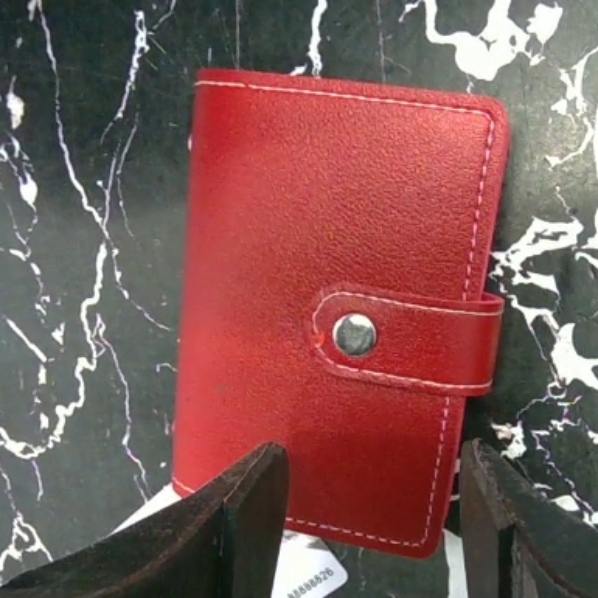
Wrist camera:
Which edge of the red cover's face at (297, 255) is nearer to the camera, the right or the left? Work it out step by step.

Normal (right, down, forward): x=-0.38, y=0.11, z=-0.92
Result: Right.

